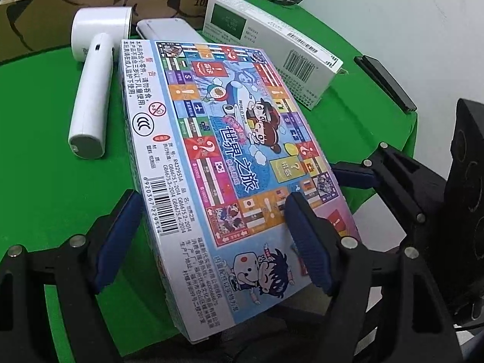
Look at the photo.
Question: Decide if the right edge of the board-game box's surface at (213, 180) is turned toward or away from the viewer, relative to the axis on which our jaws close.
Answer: away

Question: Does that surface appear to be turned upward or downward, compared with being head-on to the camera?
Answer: up

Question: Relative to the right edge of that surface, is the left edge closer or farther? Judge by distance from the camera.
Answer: closer

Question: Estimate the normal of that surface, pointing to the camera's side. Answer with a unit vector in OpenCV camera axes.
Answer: (0.42, -0.37, -0.83)

